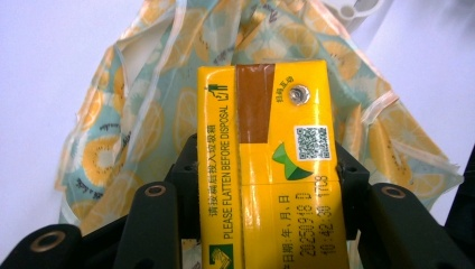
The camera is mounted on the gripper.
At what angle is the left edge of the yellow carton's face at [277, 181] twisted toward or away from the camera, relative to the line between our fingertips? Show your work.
Normal (right, down, forward): x=-0.01, y=-0.15, z=-0.99
Line between the fingertips: x=1.00, y=0.00, z=0.00
Result: 1 degree away
